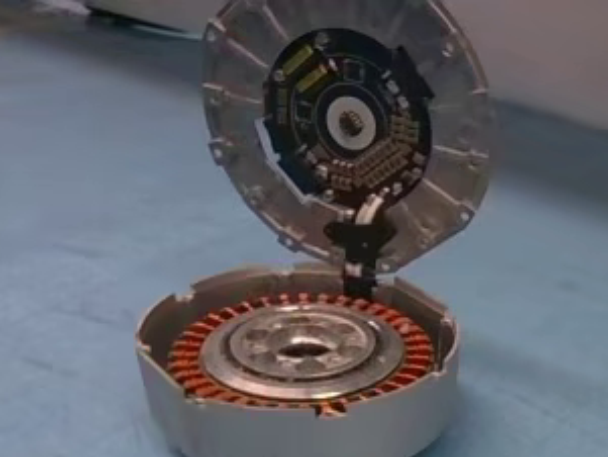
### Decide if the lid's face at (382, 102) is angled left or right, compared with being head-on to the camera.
Left

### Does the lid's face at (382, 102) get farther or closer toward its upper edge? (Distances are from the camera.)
Closer

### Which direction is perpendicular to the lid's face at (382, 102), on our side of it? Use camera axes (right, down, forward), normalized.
x=-0.33, y=0.36, z=-0.87

